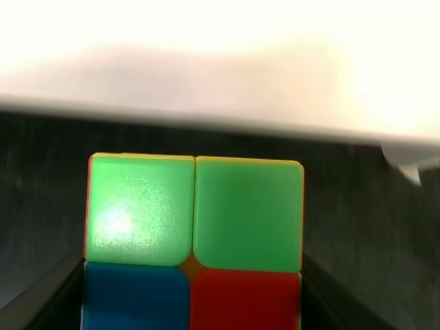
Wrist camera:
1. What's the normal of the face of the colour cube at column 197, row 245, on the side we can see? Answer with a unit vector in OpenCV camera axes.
x=0.04, y=-0.05, z=-1.00
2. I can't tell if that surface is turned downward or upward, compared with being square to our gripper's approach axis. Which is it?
up
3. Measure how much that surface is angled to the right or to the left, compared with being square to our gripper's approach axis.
left by 2°
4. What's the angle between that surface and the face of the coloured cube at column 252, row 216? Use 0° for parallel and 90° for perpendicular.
1°
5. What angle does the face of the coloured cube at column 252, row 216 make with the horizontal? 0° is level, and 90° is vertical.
18°
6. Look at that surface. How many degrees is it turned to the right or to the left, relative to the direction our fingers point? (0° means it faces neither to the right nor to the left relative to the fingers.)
left by 2°
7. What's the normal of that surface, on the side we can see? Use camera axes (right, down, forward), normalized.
x=0.06, y=-0.07, z=-1.00
